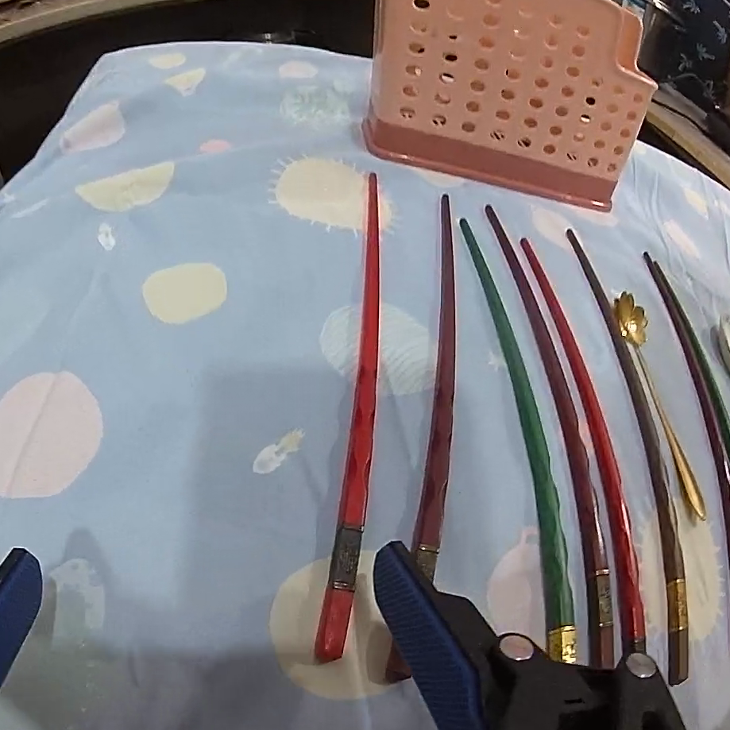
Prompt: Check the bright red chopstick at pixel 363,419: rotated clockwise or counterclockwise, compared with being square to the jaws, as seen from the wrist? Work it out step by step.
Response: Ends: upper 372,173; lower 326,663
Axis, lower to upper (right, down, forward): [0.06, -0.77, 0.63]
Fingers: [-0.33, -0.17, 0.93]
Result: Clockwise.

